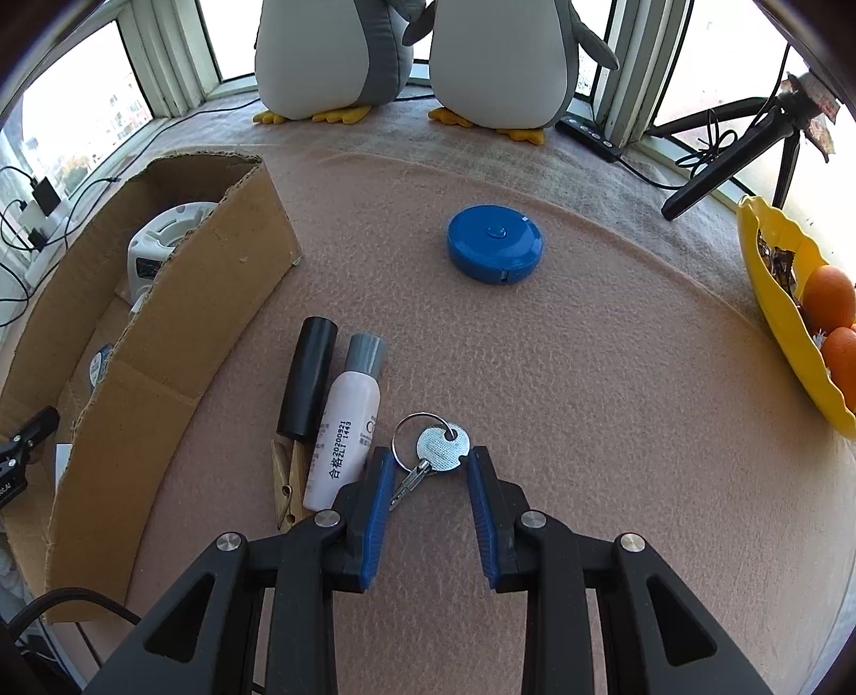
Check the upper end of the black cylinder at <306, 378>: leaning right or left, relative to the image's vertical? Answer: right
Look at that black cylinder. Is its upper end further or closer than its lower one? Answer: further
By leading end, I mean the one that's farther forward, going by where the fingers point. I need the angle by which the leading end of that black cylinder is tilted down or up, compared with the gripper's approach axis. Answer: up by 53°
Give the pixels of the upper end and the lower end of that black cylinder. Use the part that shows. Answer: <321, 317> and <294, 440>
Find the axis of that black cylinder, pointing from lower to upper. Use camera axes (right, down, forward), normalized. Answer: (0.09, -0.90, 0.43)
